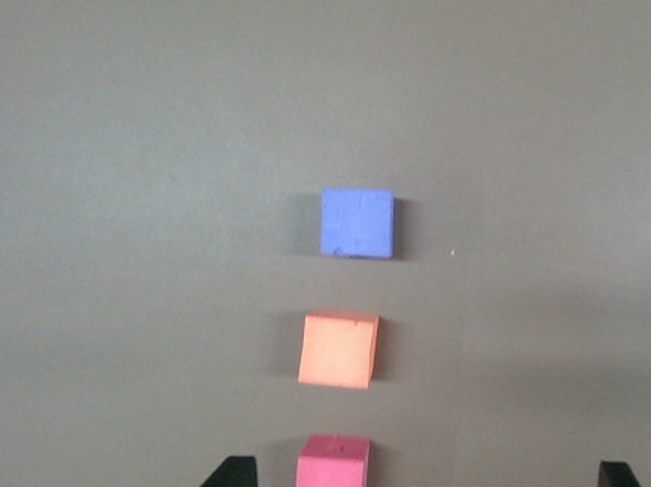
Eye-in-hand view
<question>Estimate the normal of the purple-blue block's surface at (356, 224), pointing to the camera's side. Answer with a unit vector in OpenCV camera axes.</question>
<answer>[-0.13, 0.01, -0.99]</answer>
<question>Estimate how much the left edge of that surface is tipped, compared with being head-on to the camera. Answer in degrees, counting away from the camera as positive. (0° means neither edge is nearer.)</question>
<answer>4</answer>
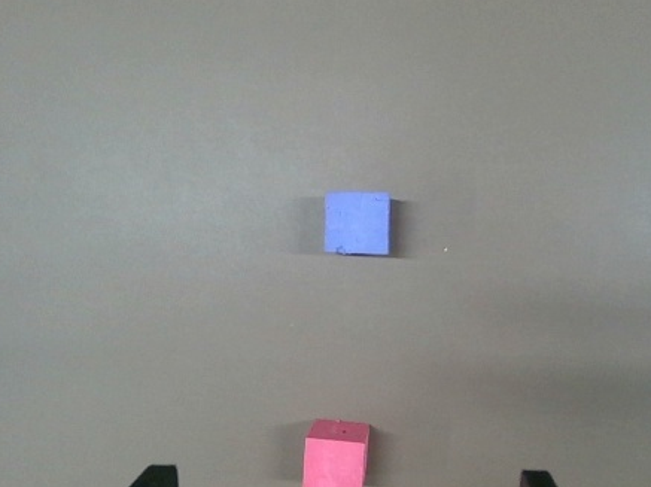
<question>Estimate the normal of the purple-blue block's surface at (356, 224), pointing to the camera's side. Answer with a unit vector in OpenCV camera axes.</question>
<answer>[-0.12, 0.00, -0.99]</answer>
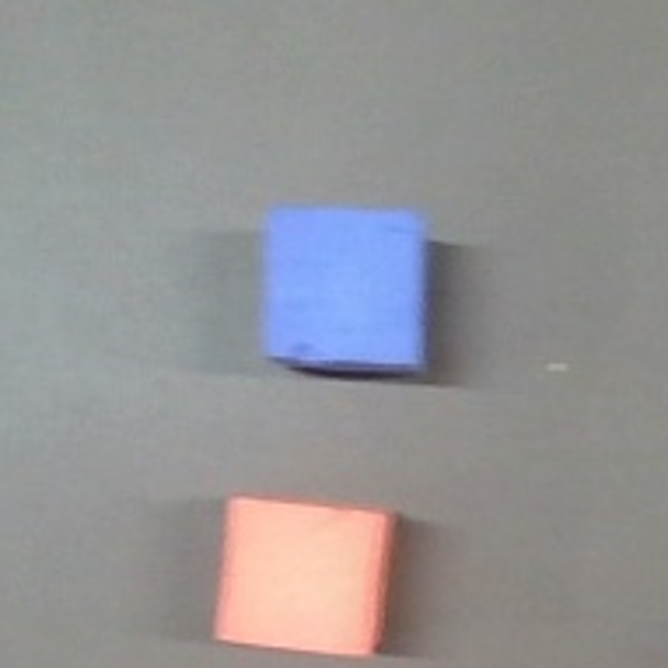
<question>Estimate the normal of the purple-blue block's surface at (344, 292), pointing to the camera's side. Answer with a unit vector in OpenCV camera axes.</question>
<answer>[-0.08, -0.08, -0.99]</answer>
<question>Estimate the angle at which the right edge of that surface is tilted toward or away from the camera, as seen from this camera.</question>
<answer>4° toward</answer>
